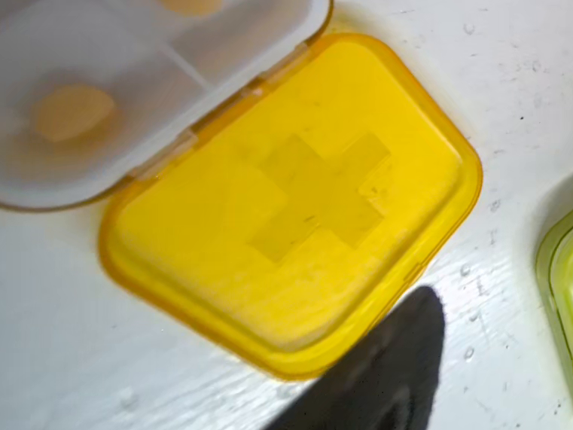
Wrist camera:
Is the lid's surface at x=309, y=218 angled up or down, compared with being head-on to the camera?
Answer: down
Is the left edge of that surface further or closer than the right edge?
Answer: closer
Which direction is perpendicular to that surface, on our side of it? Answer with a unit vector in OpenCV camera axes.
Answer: x=0.26, y=0.30, z=-0.92
